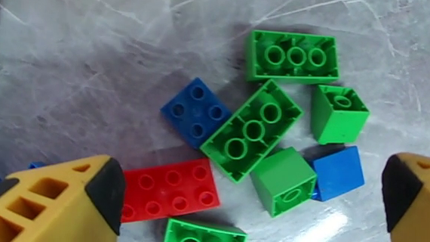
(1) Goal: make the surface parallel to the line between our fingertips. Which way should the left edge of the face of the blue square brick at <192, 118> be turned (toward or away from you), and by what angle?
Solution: turn it 17 degrees away from me
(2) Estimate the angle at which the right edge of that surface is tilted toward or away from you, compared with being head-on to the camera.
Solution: 6 degrees away
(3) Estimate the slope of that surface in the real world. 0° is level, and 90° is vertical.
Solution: 1 degree
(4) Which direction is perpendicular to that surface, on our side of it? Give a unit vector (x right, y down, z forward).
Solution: [0.18, -0.09, -0.98]
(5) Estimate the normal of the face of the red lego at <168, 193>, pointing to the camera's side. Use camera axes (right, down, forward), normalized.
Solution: [0.18, -0.10, -0.98]
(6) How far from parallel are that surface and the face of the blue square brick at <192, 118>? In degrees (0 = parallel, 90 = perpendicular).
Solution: 1 degree
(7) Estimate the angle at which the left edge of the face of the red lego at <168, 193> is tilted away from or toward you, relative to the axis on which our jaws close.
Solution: 17 degrees toward
